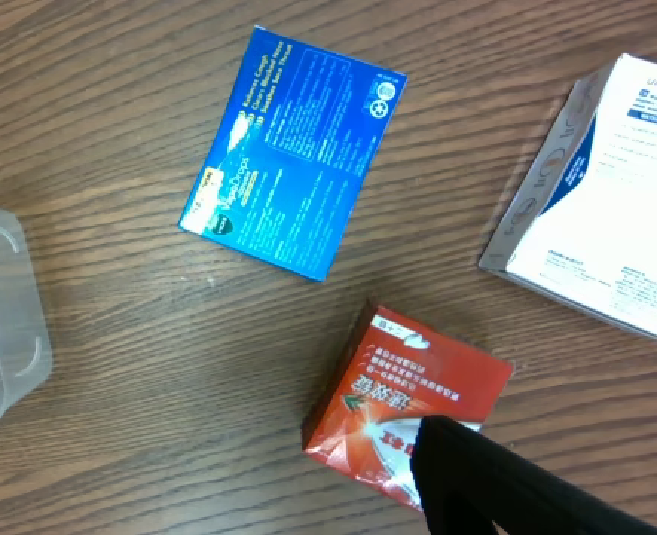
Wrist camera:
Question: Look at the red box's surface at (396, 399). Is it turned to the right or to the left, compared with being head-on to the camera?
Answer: Right

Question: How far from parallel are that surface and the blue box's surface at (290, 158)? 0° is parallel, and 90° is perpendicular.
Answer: 1°

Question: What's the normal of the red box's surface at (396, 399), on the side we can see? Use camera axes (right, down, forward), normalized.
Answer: (0.13, 0.05, -0.99)

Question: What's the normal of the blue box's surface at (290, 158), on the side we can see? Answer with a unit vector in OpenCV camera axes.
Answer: (0.15, 0.04, -0.99)

